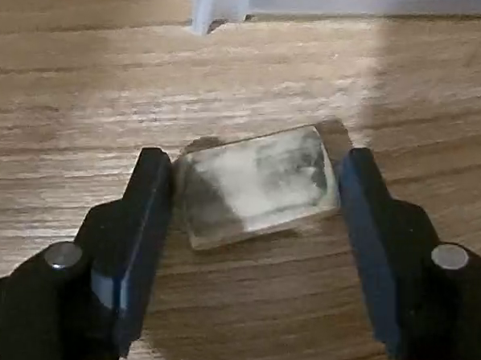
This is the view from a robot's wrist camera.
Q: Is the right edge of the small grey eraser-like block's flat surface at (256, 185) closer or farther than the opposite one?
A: farther
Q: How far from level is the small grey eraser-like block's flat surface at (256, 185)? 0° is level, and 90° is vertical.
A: 7 degrees
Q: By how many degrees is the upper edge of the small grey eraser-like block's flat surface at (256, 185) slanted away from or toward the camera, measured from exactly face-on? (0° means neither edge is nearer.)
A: away by 13 degrees
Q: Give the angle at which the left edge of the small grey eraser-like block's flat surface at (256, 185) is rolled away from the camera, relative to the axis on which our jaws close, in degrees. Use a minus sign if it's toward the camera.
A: -8
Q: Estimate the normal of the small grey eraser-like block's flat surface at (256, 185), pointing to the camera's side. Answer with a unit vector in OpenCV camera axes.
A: x=0.13, y=-0.24, z=-0.96
